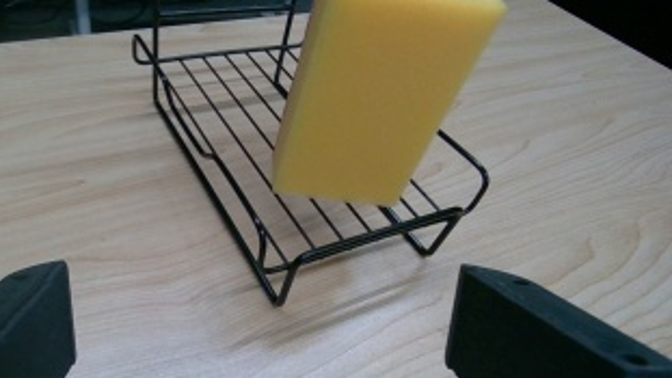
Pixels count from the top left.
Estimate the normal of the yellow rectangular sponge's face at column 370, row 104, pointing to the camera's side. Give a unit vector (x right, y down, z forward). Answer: (0.14, 0.66, -0.74)
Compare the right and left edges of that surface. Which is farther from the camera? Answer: Right.
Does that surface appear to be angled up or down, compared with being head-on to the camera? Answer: Down.
